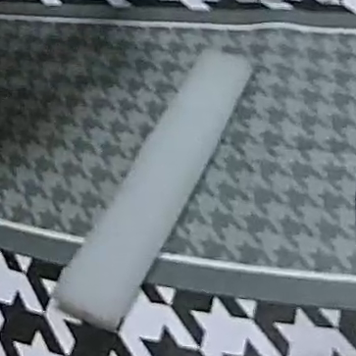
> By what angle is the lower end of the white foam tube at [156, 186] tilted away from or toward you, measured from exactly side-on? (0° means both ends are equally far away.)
toward by 25°
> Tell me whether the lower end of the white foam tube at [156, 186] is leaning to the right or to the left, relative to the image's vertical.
left
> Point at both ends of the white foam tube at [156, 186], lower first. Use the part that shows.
[75, 317] and [231, 51]
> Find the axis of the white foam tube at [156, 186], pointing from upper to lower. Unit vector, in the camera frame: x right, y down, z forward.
[-0.43, 0.79, -0.43]
